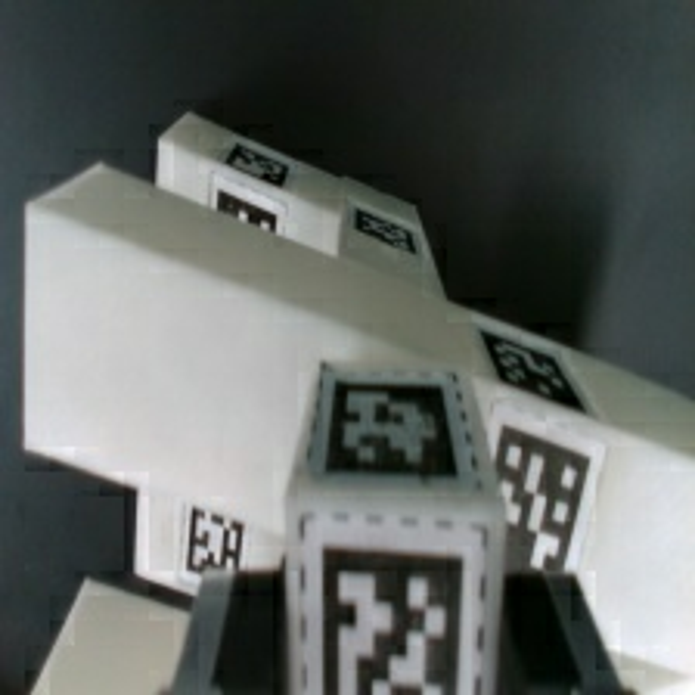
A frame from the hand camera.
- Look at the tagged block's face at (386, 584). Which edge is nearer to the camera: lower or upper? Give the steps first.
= Normal (right, down, forward): [-0.02, 0.26, -0.97]
Result: the upper edge
